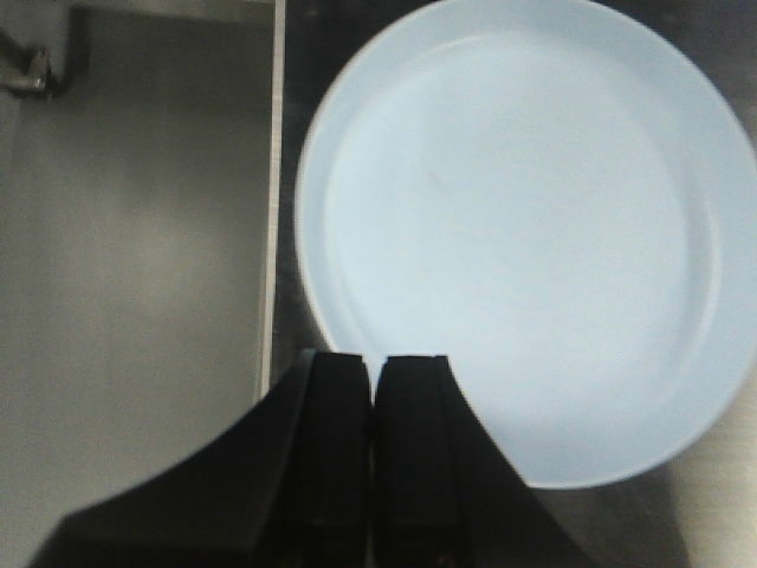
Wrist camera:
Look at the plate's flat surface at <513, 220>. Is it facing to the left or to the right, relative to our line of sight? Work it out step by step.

Normal (right, down, forward): x=0.14, y=-0.09, z=-0.99
Result: right

